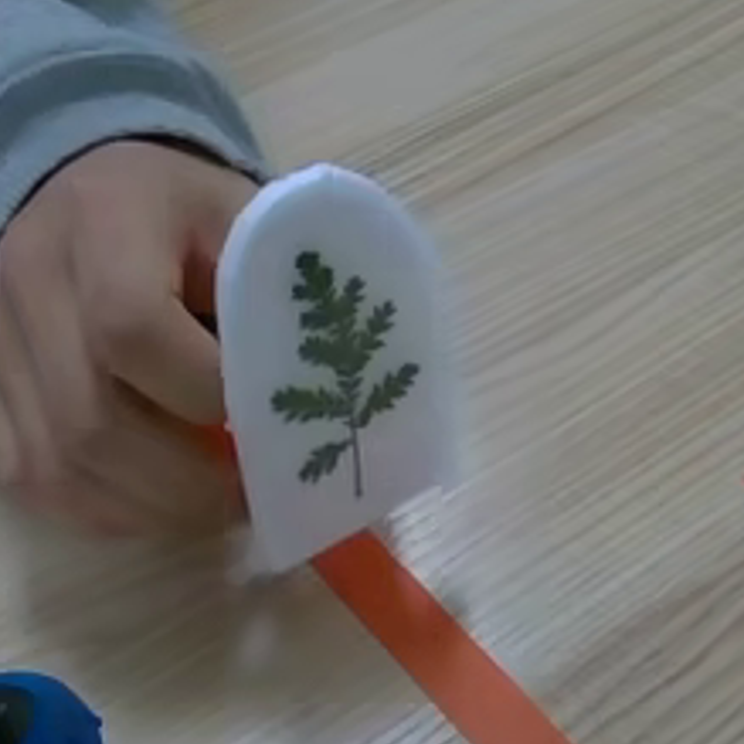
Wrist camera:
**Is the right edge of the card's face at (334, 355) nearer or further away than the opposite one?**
further away

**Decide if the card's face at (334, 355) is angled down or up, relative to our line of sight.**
down

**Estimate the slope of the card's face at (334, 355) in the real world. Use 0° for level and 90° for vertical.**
77°

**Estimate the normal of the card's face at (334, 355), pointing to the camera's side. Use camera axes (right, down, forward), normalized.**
(0.58, 0.40, -0.71)

